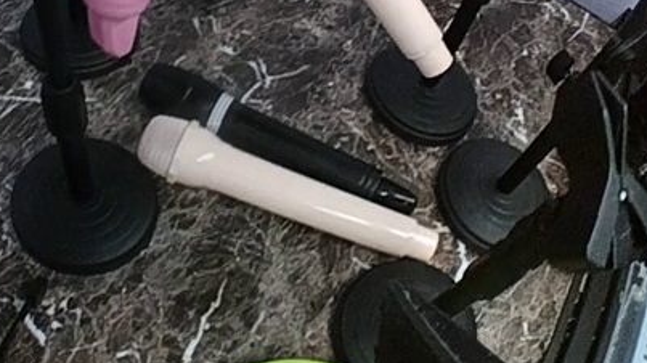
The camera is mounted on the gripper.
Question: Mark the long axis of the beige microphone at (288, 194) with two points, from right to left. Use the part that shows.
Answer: (435, 249) and (143, 134)

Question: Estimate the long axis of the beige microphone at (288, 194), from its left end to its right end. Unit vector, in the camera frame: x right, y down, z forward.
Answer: (0.91, 0.37, 0.20)

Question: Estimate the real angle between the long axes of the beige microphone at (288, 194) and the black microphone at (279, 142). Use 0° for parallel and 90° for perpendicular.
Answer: 6 deg

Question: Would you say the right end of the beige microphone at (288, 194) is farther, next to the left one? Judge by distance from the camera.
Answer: yes

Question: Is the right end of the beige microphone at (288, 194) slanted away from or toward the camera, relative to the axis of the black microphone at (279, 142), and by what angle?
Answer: 4 deg away

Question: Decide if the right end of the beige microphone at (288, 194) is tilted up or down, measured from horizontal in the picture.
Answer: down

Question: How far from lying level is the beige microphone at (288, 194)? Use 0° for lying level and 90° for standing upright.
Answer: 6 deg

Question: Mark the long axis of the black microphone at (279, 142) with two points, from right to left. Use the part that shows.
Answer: (414, 207) and (144, 75)

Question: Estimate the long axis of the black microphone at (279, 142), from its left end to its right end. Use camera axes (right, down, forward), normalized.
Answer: (0.89, 0.43, 0.12)

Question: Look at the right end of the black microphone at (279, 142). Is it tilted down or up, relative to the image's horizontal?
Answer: down

